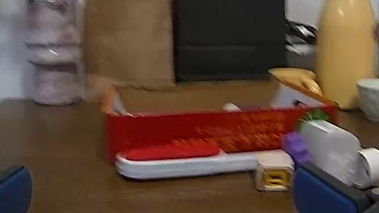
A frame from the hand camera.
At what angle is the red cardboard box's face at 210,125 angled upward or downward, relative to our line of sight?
17 degrees down
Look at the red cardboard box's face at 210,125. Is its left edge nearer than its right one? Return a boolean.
true
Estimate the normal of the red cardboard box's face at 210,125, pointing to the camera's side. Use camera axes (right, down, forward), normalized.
x=0.14, y=0.24, z=-0.96
